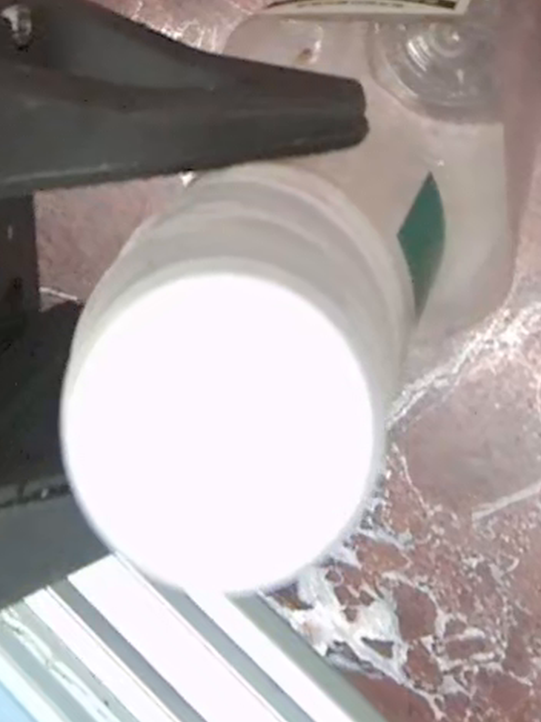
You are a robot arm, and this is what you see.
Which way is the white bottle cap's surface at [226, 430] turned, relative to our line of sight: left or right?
left
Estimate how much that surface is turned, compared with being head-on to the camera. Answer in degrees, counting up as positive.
-33
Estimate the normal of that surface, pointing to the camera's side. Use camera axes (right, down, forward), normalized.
[-0.21, 0.48, -0.85]
